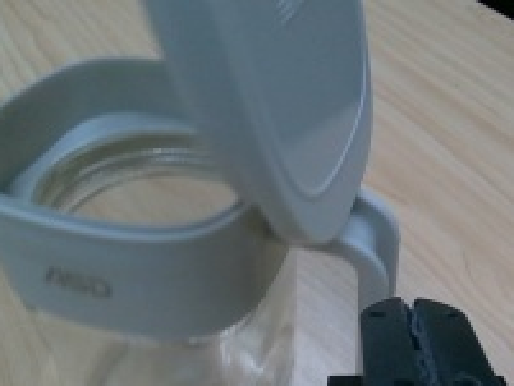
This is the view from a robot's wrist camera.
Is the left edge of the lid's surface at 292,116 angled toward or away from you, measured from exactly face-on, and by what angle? 64 degrees toward
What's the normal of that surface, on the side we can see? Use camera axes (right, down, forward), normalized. x=0.87, y=-0.02, z=-0.50
